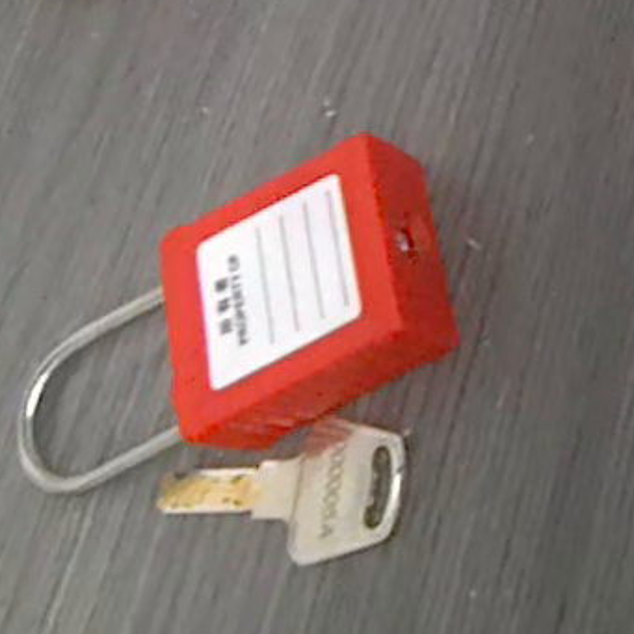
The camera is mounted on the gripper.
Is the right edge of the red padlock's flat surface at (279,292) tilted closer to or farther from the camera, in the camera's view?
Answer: closer
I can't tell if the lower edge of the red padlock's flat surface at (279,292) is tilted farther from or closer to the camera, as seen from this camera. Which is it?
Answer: closer
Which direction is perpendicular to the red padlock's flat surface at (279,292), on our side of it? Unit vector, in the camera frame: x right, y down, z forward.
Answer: x=-0.59, y=-0.21, z=-0.78
